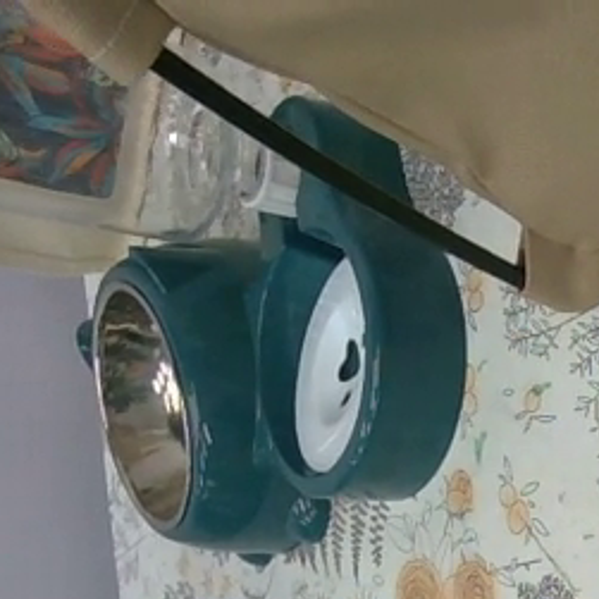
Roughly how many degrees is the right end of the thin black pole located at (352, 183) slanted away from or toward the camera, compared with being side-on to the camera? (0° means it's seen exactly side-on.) Away by 28 deg
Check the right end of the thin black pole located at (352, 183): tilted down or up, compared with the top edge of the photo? Down
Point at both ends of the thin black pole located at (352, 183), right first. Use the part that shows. (522, 285) and (153, 64)
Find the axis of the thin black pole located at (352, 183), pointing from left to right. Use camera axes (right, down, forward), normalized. [0.82, 0.35, 0.46]
